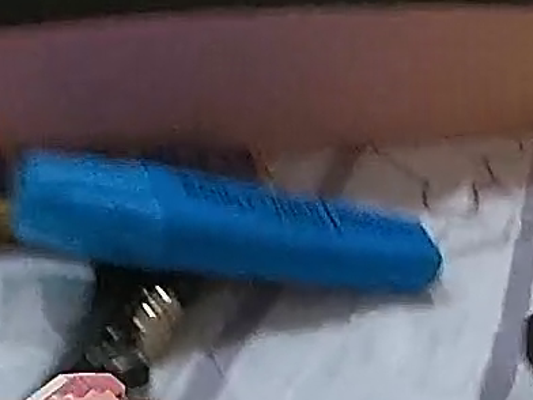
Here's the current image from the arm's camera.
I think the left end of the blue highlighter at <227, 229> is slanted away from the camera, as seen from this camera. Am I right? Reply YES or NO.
NO

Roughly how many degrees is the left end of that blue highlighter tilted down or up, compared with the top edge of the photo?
9 degrees up

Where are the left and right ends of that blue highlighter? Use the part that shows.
<12, 195> and <441, 267>

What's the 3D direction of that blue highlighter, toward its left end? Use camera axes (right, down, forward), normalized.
[-0.90, -0.16, -0.39]

